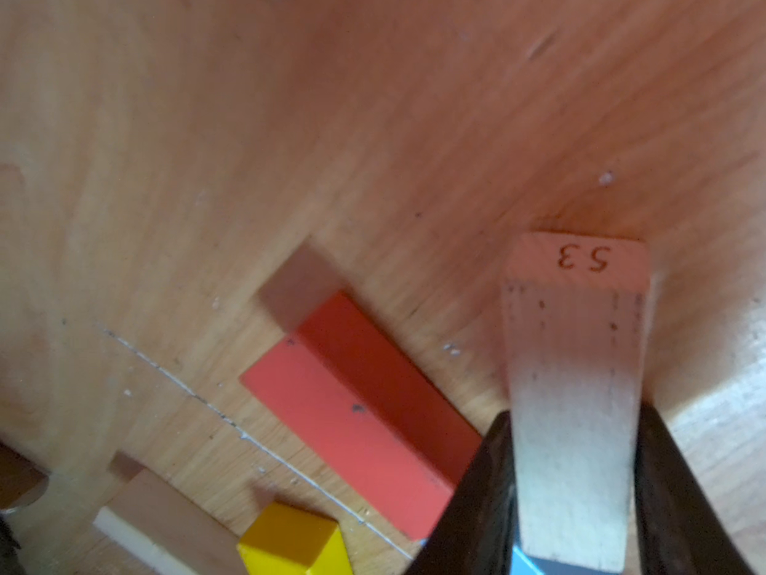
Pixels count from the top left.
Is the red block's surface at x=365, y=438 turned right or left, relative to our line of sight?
Left.
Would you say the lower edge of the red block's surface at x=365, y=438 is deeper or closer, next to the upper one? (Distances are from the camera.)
Deeper.
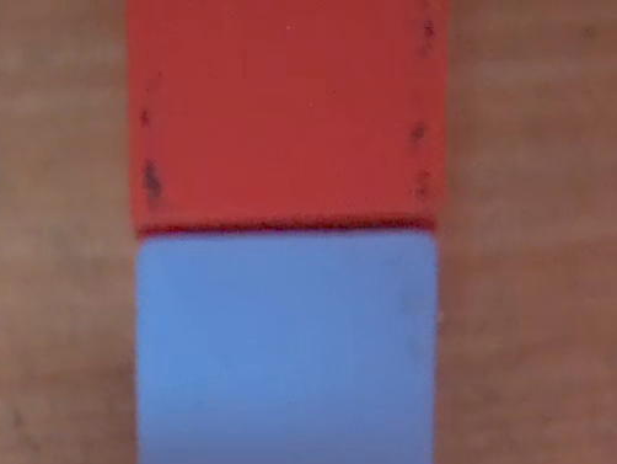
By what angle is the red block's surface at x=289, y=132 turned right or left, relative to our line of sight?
2 degrees left.
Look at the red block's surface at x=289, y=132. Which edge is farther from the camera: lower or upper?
The upper edge.
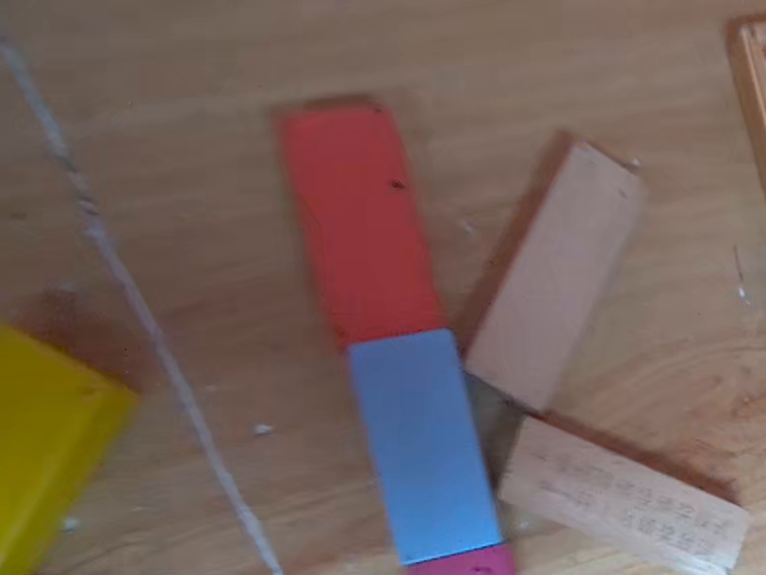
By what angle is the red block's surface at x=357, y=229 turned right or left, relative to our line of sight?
19 degrees left.
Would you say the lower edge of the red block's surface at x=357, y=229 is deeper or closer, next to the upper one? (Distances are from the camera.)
Closer.
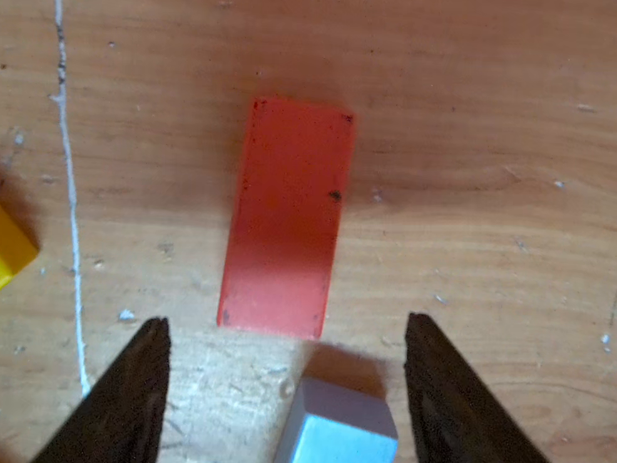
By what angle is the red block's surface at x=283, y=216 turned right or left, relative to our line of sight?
2 degrees right.
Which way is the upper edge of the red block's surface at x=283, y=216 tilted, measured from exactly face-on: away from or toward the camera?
Toward the camera.
